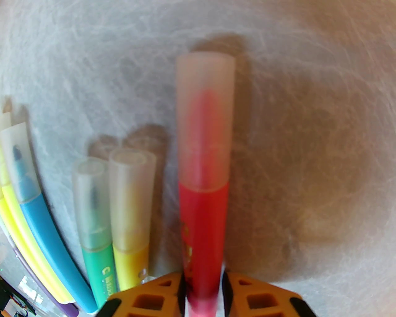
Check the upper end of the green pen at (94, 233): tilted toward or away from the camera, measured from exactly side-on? Toward.
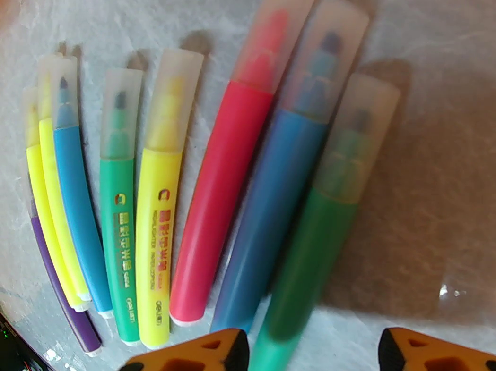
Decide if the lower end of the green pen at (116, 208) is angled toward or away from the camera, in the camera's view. Away.
